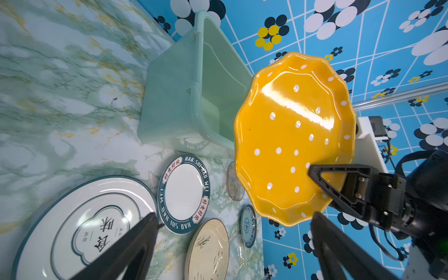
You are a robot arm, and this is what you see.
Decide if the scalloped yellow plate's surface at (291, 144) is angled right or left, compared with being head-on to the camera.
right

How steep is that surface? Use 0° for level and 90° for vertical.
42°

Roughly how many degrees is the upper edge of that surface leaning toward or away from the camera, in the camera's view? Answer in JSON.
{"direction": "toward", "degrees": 8}

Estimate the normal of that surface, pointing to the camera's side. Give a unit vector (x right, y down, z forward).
[0.33, 0.09, -0.94]

